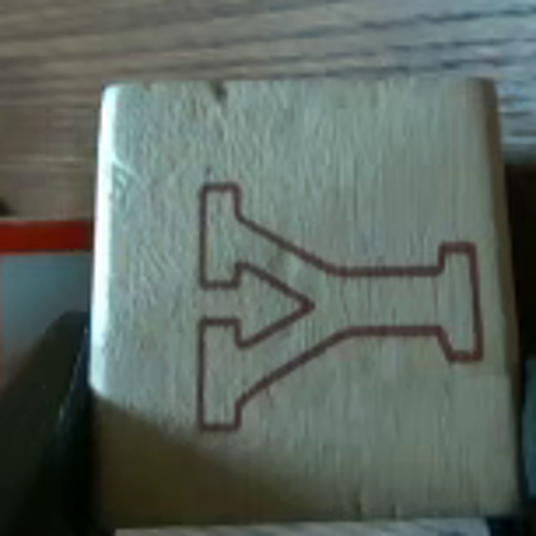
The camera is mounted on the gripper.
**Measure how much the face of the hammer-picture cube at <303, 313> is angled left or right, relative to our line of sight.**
0°

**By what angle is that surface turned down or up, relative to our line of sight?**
0°

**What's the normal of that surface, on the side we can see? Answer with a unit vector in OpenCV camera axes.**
x=-0.02, y=-0.04, z=-1.00

